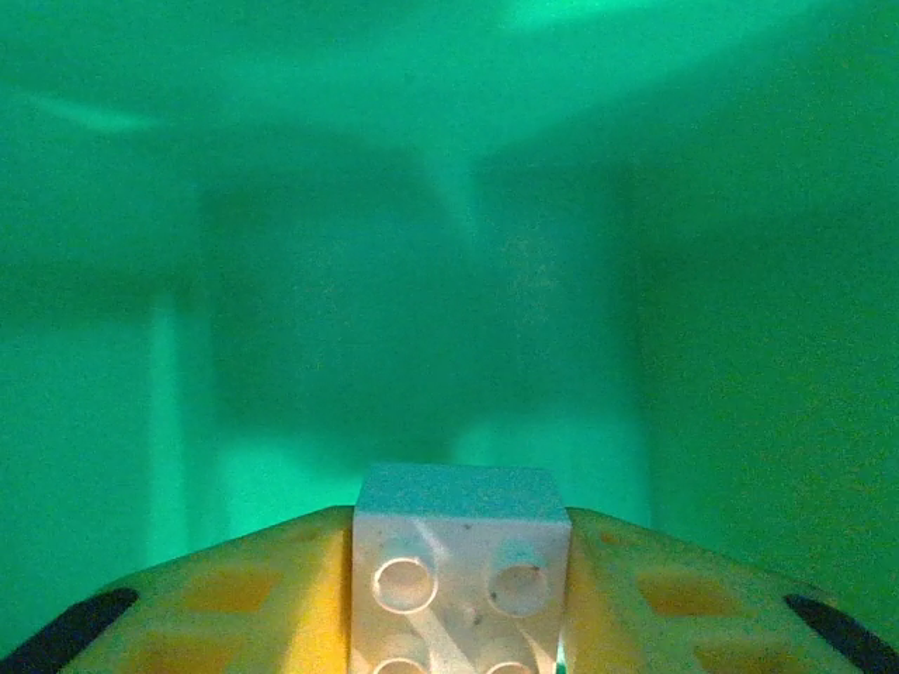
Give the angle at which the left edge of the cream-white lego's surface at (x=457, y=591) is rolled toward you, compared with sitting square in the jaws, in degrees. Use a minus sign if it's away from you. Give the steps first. Normal (right, down, forward): [0.01, 0.06, -1.00]
Line between the fingertips: [1.00, 0.00, -0.02]
Result: 2
